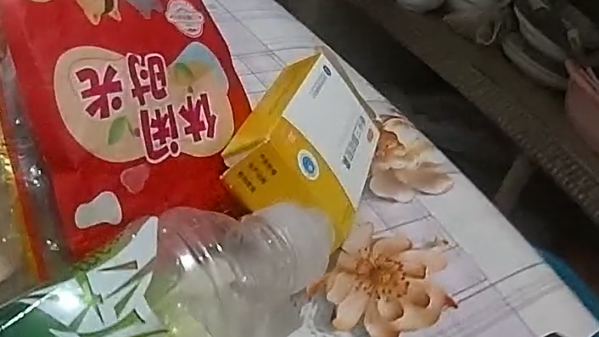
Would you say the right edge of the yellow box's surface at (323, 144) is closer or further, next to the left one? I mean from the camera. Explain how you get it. Normal (right, down, forward): (0.76, -0.38, -0.53)
Result: further
